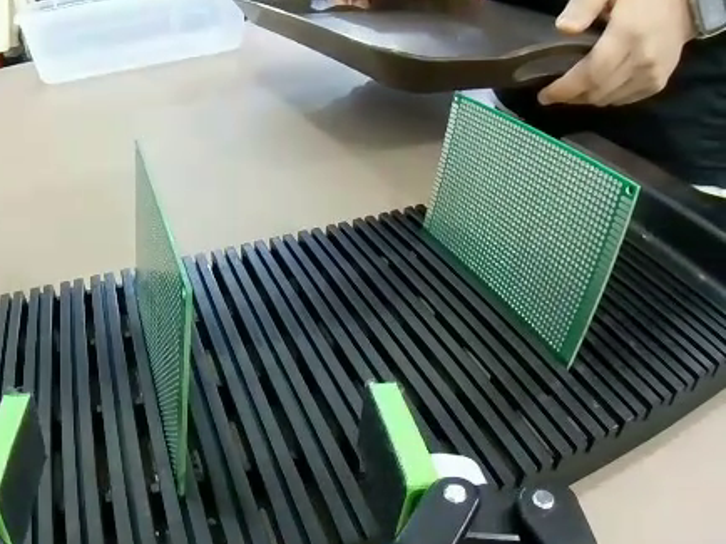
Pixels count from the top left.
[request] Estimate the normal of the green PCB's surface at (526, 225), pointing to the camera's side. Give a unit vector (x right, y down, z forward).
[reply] (-0.89, 0.03, -0.46)
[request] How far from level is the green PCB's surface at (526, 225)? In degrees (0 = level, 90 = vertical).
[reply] 78°
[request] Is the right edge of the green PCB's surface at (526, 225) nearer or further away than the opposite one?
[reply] Nearer
